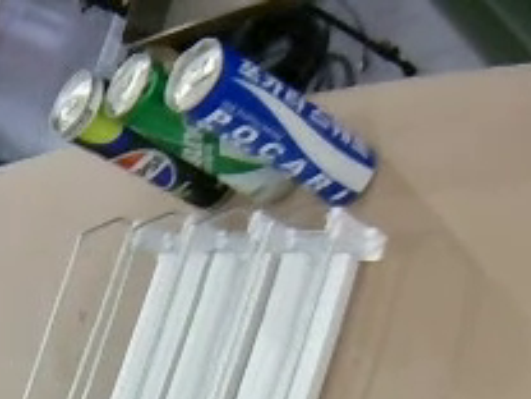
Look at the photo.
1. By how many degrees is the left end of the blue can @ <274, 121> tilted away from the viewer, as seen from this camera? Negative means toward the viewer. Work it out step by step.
Ends: left <179, 59>; right <365, 188>
Axis, right to left (right, down, forward): x=-0.72, y=-0.46, z=-0.52
Result: -30
